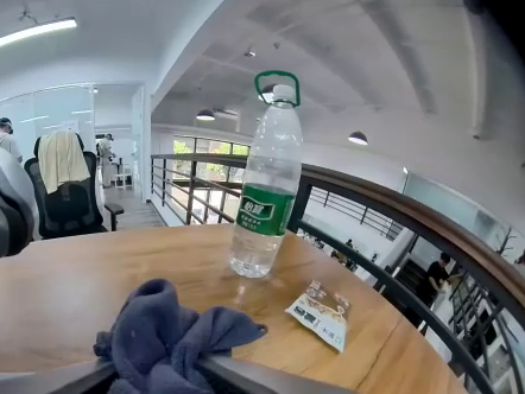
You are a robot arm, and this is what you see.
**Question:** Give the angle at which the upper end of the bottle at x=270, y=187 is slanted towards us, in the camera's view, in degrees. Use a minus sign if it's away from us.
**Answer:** 0

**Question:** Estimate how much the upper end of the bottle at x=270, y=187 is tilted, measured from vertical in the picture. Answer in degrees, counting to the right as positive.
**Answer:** 11

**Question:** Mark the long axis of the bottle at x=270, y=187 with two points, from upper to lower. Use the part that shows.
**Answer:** x=285, y=84 and x=246, y=276

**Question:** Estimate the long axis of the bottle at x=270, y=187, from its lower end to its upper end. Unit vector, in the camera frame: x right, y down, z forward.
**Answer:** x=0.21, y=-0.98, z=-0.05

